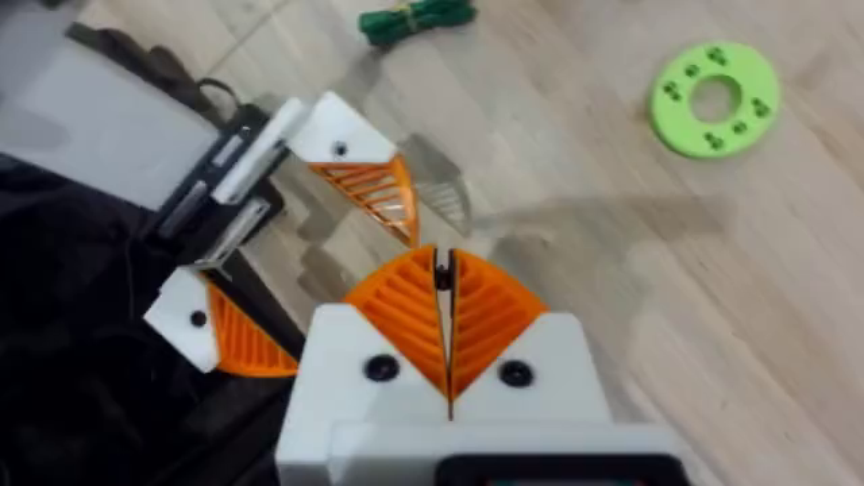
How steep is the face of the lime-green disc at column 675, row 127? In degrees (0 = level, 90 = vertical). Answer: 0 deg.
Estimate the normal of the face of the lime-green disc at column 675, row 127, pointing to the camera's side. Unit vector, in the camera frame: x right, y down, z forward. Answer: [-0.20, 0.10, -0.97]
